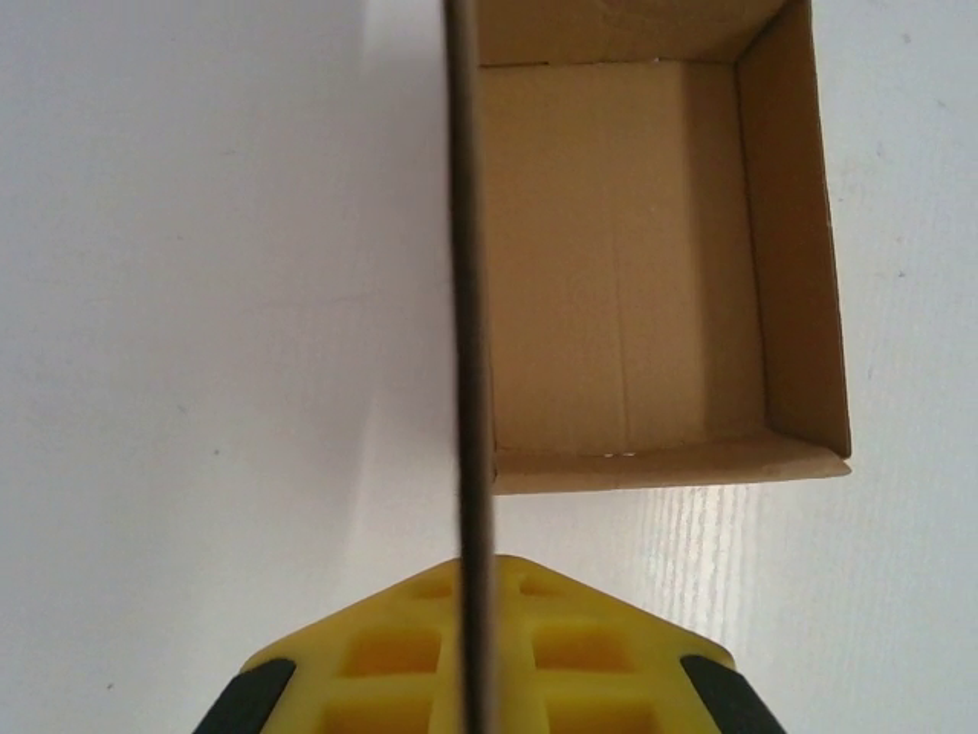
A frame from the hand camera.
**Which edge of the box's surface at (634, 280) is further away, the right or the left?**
The right edge

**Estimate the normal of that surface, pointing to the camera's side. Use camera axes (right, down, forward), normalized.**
x=0.10, y=-0.01, z=-0.99

